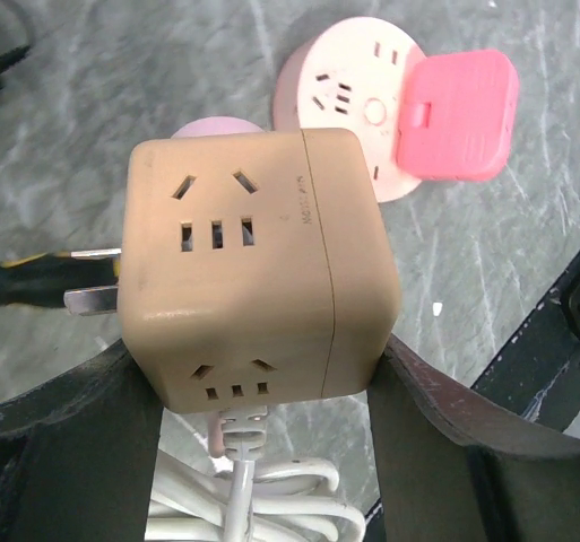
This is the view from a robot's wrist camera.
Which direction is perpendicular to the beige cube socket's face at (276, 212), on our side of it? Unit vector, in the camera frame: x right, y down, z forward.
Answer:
(0.04, -0.46, -0.89)
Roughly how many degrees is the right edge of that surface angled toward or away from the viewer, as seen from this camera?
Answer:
away by 1 degree
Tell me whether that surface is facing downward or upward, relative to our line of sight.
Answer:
up
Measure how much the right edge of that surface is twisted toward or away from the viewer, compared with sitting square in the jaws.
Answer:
away by 2 degrees
